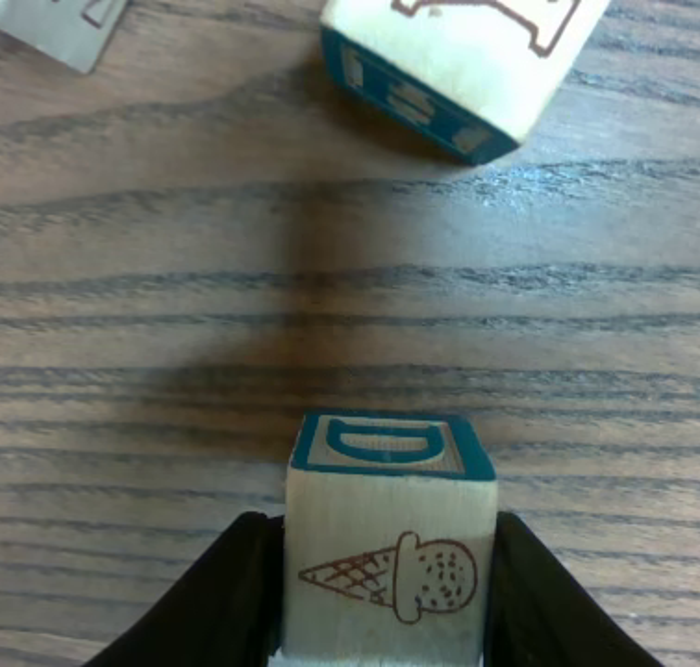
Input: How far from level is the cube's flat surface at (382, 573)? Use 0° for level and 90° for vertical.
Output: 8°
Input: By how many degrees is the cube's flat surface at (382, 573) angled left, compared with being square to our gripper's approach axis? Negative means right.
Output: -1
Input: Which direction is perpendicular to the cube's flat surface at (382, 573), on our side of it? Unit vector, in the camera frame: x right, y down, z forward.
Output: [-0.01, 0.02, -1.00]
